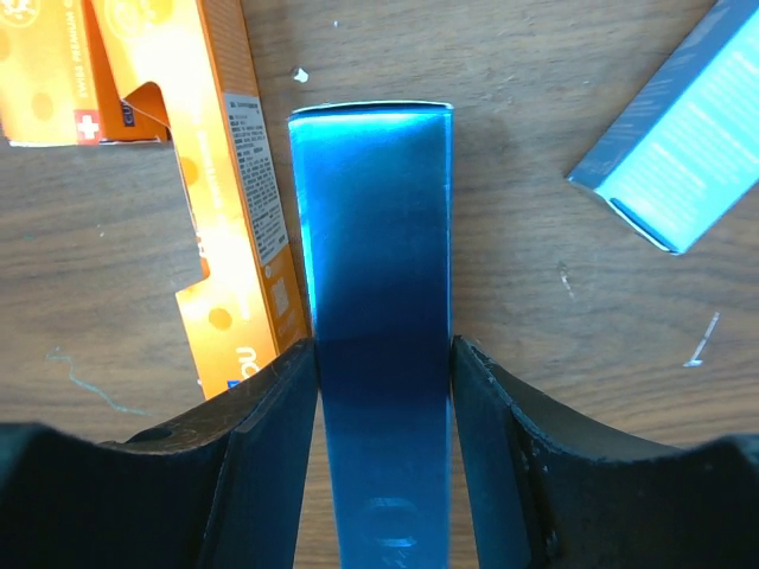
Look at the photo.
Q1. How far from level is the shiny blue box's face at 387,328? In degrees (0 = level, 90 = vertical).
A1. 5°

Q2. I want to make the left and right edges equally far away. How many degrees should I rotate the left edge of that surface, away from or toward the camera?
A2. Turn it toward the camera by 2°

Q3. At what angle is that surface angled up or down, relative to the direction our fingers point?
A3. Up by 30°

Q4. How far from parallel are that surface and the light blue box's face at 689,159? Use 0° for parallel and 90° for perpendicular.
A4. 6°

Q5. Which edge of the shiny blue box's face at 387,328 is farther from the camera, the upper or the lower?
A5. Lower

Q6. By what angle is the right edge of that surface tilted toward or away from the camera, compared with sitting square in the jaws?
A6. Toward by 1°

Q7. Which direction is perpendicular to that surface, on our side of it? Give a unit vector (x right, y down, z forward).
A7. x=-0.05, y=0.33, z=-0.94

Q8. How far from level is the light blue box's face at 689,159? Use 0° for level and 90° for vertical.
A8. 1°

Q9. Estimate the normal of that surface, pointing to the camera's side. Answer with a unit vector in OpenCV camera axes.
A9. x=-0.15, y=0.32, z=-0.94

